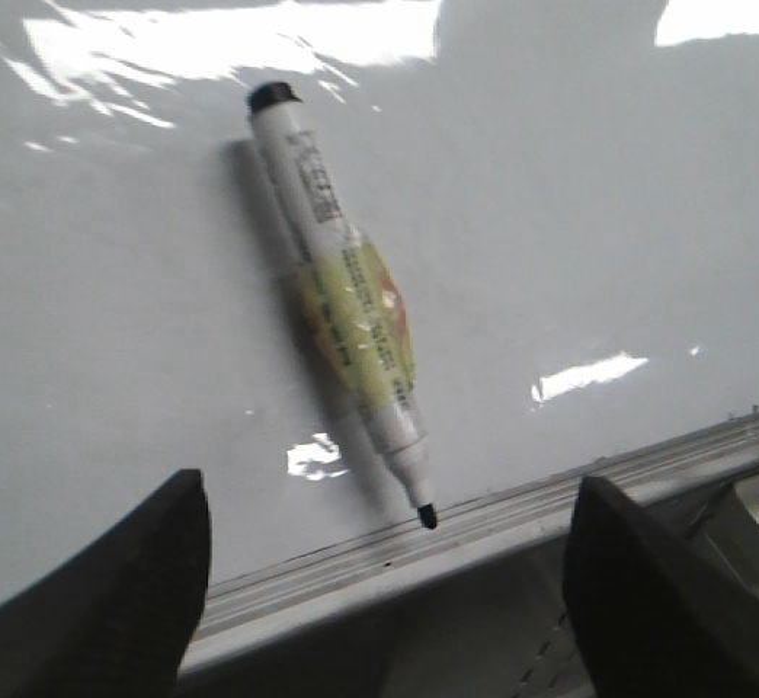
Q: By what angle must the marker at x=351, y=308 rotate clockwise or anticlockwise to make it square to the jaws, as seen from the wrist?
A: Turn it clockwise by 24 degrees.
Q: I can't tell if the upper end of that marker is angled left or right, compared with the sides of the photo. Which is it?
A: Left.
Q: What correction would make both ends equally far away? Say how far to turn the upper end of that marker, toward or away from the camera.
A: Turn it away from the camera by 3 degrees.
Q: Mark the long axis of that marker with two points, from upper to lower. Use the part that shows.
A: x=265, y=84 and x=435, y=526
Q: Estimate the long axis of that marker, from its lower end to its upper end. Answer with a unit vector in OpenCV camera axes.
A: (-0.36, -0.93, -0.12)
